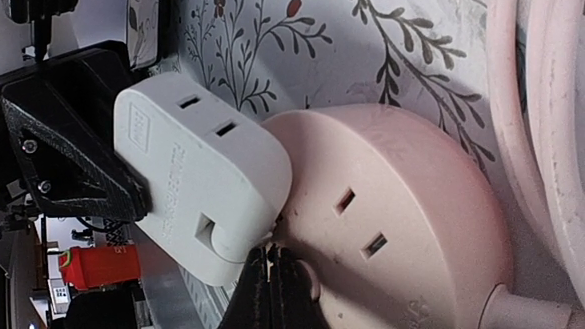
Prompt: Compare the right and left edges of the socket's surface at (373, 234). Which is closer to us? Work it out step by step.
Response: Normal (right, down, forward): (-0.77, 0.18, -0.62)
Result: The right edge

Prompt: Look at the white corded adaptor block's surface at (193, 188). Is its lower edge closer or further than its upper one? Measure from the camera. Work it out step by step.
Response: Normal (right, down, forward): (-0.45, 0.46, -0.77)
Result: Further

